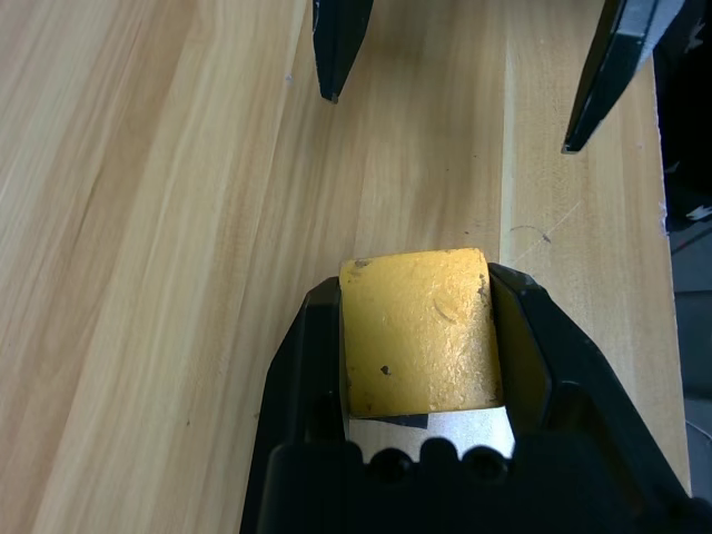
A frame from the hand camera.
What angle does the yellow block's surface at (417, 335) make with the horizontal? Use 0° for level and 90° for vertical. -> 6 degrees.
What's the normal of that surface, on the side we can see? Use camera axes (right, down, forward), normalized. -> x=-0.12, y=-0.20, z=-0.97
